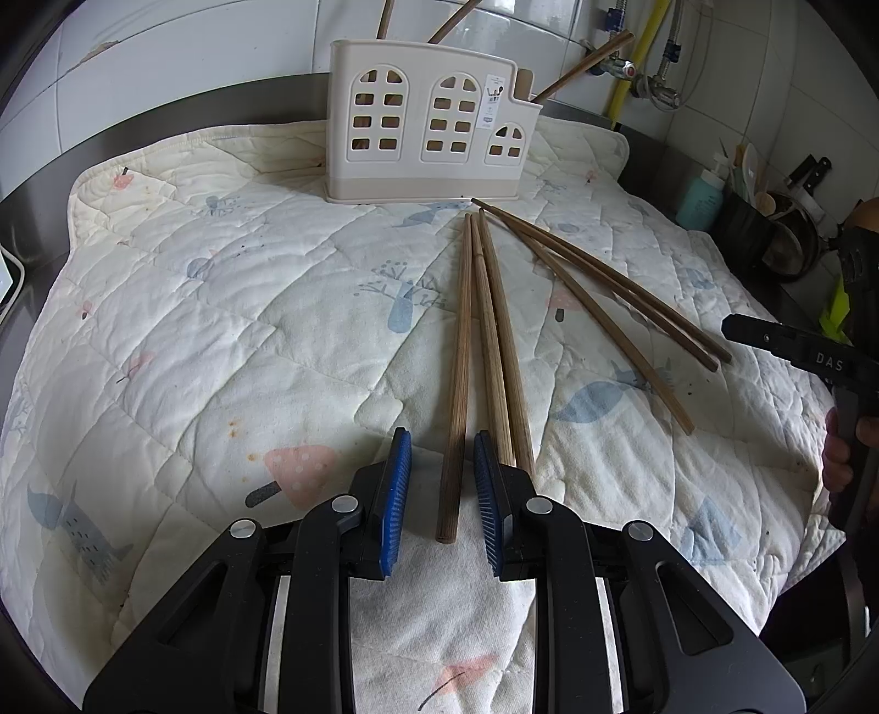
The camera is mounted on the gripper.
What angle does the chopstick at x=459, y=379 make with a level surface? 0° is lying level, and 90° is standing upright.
0 degrees

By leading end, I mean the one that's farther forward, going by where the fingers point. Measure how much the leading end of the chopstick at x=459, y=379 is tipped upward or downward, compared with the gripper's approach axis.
up by 33 degrees

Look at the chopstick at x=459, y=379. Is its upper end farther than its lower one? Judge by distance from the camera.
yes

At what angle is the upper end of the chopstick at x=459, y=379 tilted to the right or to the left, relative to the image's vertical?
right by 4 degrees

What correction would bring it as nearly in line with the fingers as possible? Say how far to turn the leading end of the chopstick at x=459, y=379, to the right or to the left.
turn it left by 6 degrees

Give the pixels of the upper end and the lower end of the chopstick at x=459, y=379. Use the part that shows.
x=468, y=214 and x=447, y=543

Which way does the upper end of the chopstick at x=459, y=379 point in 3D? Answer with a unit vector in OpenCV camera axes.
(0.09, -0.74, 0.66)

